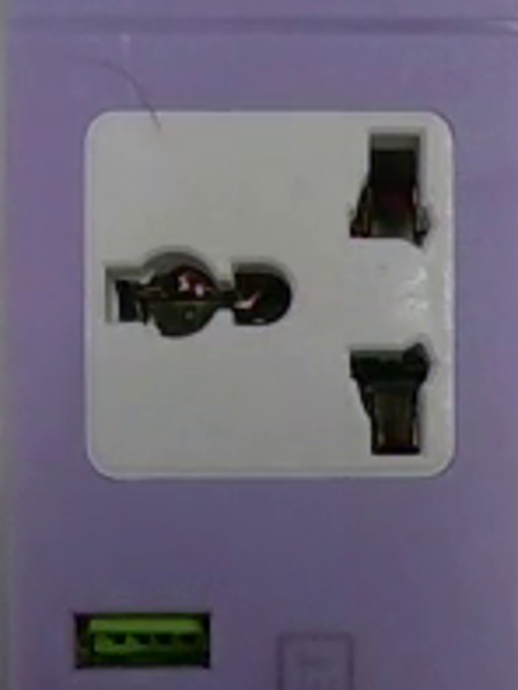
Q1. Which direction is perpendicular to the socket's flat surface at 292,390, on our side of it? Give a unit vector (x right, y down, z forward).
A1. [-0.06, -0.12, -0.99]

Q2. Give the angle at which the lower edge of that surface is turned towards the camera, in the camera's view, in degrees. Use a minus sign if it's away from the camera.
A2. 5

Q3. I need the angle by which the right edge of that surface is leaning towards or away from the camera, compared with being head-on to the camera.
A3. Towards by 2°.

